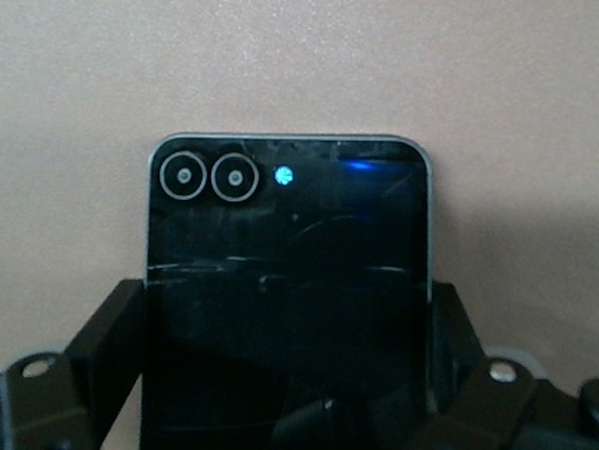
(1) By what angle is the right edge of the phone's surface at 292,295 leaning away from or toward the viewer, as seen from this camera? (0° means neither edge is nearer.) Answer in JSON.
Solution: {"direction": "toward", "degrees": 7}
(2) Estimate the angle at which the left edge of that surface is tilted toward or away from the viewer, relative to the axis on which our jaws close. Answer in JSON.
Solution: {"direction": "away", "degrees": 3}
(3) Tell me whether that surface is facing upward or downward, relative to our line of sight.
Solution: down
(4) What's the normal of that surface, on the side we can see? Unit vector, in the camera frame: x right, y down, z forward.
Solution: (-0.10, 0.17, -0.98)
